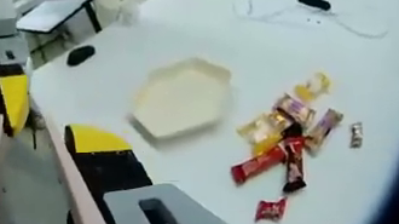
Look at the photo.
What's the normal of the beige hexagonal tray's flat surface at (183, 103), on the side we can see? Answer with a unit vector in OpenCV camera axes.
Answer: x=-0.11, y=-0.67, z=-0.73
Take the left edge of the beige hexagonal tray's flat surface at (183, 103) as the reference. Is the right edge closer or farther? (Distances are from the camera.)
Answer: Closer
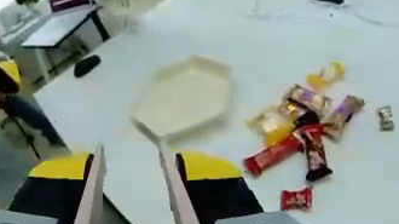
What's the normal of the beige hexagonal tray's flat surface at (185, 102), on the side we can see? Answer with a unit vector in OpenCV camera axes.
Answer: x=-0.28, y=-0.66, z=-0.70
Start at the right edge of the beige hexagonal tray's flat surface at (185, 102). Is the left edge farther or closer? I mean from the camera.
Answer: Farther
